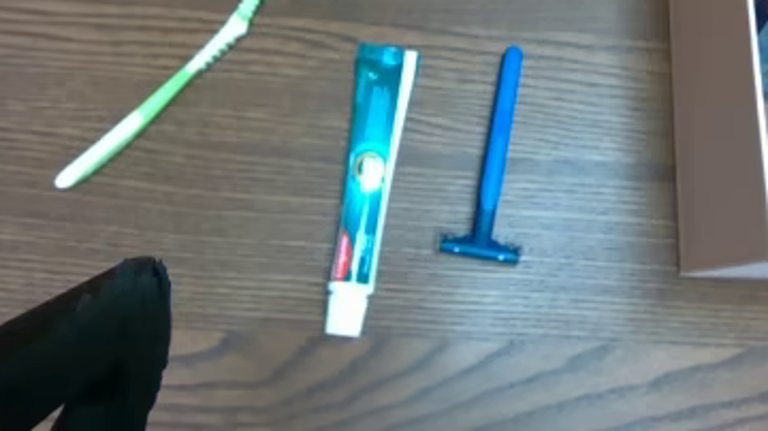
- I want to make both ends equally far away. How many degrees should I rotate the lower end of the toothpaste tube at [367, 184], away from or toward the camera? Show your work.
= Ends: lower [344, 335]; upper [389, 45]
Axis, upper to lower (right, down, forward): [-0.12, 0.99, -0.11]
Result: turn it 9° away from the camera
